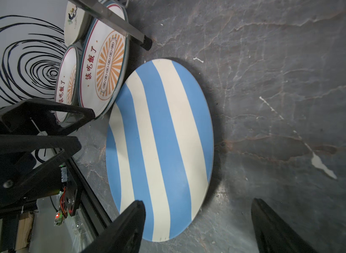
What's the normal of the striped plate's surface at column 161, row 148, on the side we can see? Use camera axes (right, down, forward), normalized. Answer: [-0.70, -0.07, -0.71]
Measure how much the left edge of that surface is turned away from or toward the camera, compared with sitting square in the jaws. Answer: 35° away
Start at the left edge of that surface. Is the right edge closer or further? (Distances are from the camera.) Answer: closer
